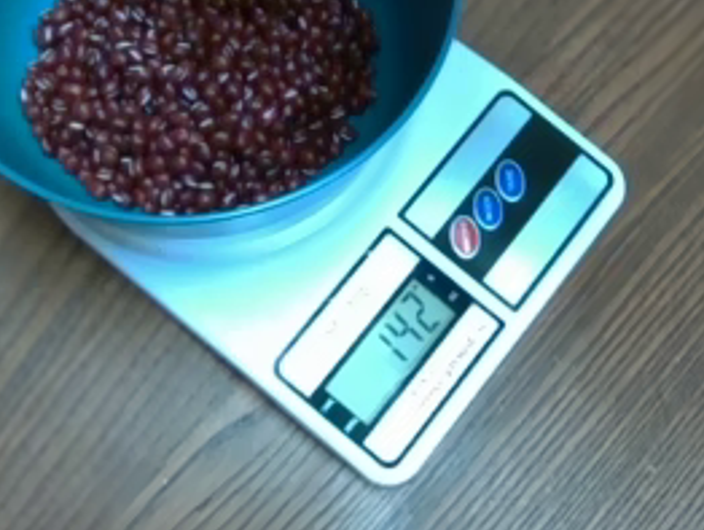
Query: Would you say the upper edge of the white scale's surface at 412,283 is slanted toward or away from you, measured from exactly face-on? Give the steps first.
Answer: Normal (right, down, forward): [0.14, -0.21, -0.97]
Result: away
